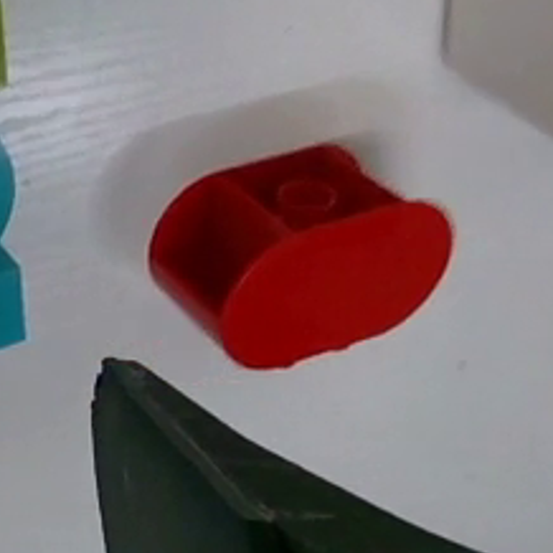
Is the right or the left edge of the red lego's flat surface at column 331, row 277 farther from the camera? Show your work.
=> Normal (right, down, forward): [0.58, 0.51, -0.63]
Result: right
